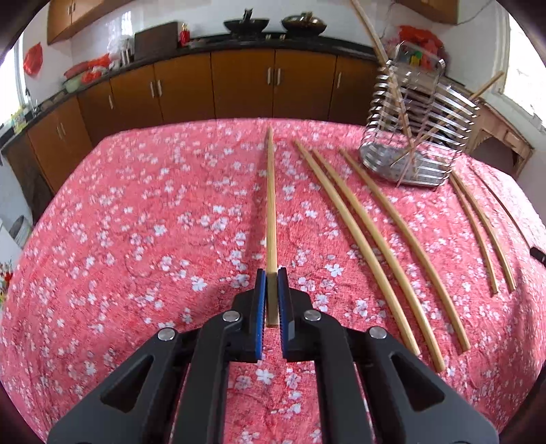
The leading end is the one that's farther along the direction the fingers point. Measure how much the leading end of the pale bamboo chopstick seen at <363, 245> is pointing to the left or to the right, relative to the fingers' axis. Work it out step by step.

Ends: upper <295, 140>; lower <415, 356>
Axis, lower to upper (right, down, forward): (-0.24, -0.74, 0.63)
Fingers: (-0.01, -0.26, 0.96)
Result: Left by 17 degrees

